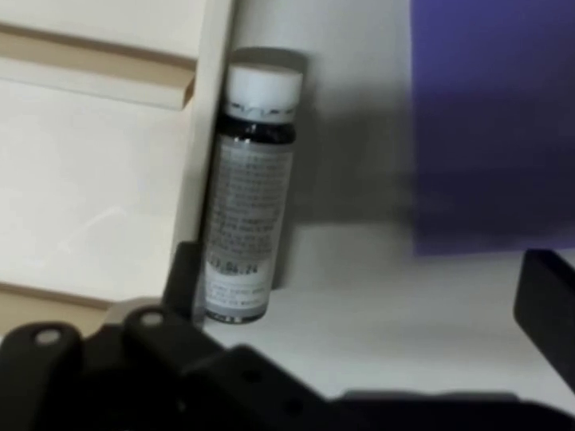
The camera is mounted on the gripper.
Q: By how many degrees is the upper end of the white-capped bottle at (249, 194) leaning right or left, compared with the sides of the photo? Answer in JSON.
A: {"direction": "right", "degrees": 6}
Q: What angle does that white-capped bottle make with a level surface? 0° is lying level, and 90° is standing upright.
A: 2 deg
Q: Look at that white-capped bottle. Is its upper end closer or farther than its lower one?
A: closer
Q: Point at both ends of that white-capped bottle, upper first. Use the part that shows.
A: (263, 64) and (234, 323)
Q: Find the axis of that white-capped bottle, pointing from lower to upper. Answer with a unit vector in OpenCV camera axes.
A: (0.13, -0.94, -0.31)
